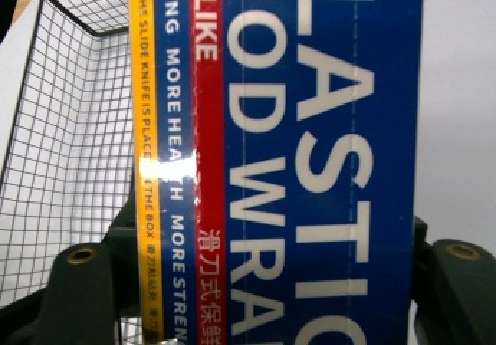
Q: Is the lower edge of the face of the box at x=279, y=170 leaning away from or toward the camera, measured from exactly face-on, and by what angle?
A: away by 6°
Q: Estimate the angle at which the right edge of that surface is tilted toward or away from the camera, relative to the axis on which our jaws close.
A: toward by 1°
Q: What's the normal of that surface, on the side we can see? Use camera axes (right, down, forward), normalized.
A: (0.05, 0.11, -0.99)
